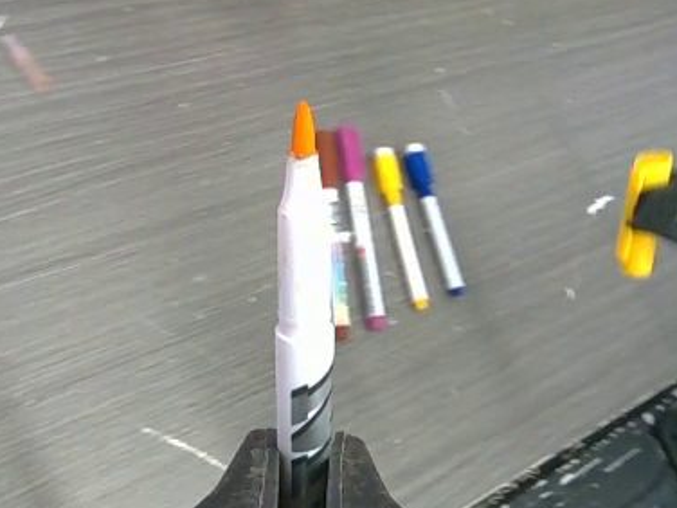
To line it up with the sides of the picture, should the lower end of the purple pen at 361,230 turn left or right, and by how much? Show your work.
Ends: lower 377,331; upper 345,126
Result: turn it left by 9°
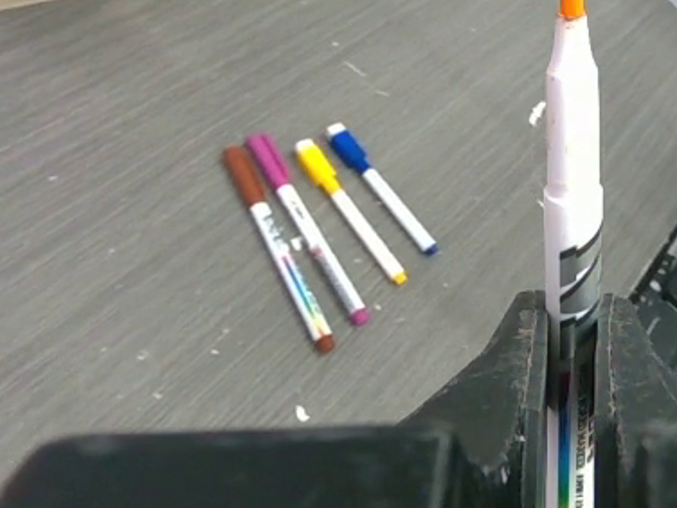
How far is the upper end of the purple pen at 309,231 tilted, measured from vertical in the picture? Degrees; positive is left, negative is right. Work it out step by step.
Ends: upper 253,134; lower 364,323
Result: 30
